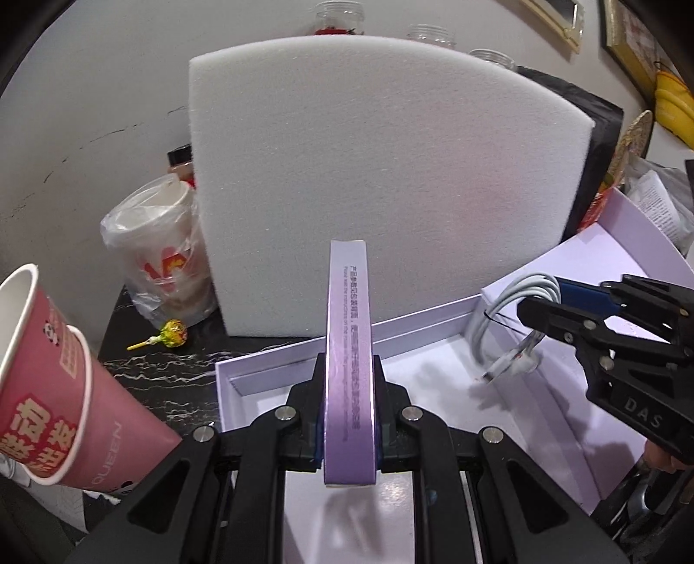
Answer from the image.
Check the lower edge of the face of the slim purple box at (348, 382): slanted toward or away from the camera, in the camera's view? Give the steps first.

Normal (right, down, forward): (0.03, -0.59, -0.81)
Result: Toward the camera.

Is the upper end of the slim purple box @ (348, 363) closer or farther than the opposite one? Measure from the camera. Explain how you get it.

Ends: upper (349, 240); lower (347, 485)
Axis, lower to upper (right, down, forward): (0.01, -0.81, 0.59)
Result: Farther.

